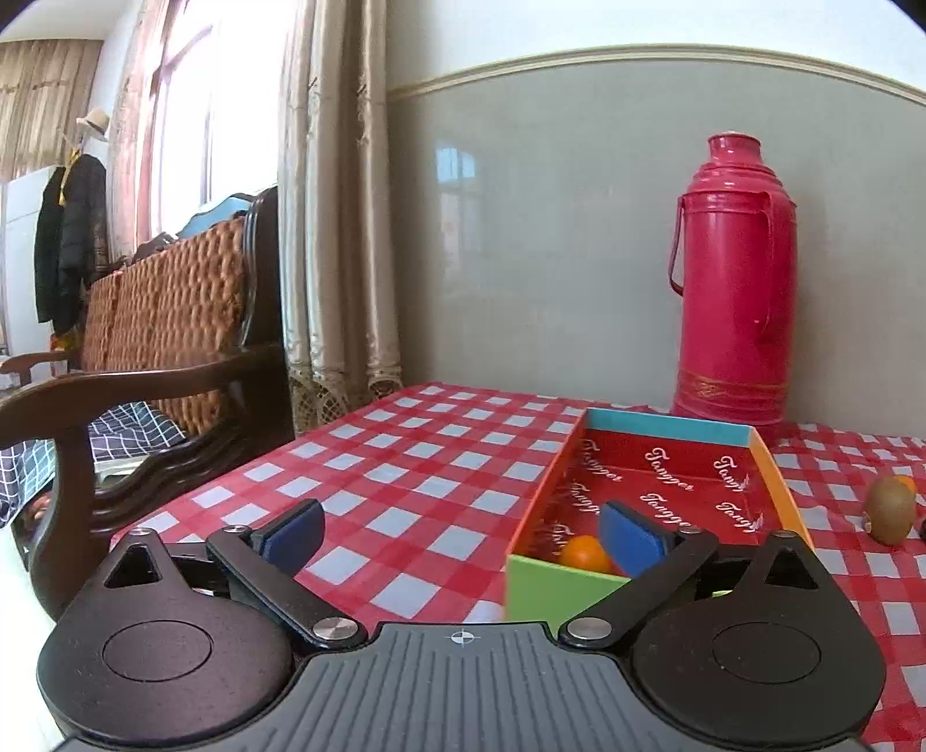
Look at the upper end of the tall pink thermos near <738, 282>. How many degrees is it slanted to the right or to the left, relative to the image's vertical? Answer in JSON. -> {"direction": "none", "degrees": 0}
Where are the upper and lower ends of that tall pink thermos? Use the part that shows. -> <726, 132> and <728, 433>
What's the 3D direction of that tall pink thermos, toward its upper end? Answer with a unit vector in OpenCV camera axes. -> x=-0.06, y=-0.97, z=-0.22
